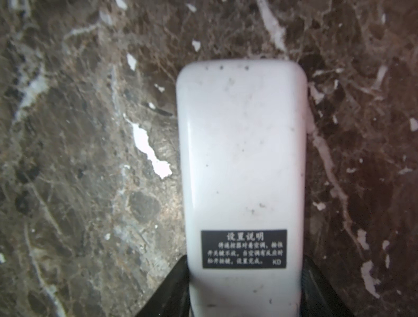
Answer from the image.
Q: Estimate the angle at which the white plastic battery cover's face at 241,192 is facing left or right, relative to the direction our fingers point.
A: left by 1°
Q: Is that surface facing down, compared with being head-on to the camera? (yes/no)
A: yes
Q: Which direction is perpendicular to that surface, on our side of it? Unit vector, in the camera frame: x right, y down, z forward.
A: [-0.20, 0.09, -0.98]
